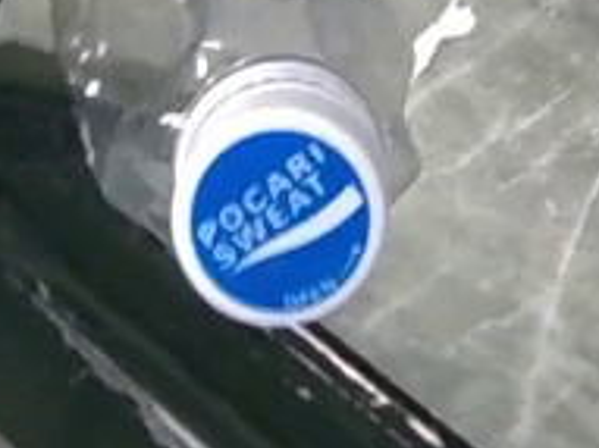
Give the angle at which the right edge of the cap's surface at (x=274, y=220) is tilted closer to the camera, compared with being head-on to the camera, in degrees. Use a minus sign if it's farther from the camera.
2

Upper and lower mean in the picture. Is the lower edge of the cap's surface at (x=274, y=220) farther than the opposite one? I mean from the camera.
Yes.

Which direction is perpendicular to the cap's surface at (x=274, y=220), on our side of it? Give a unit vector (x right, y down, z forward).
x=-0.02, y=0.25, z=-0.97

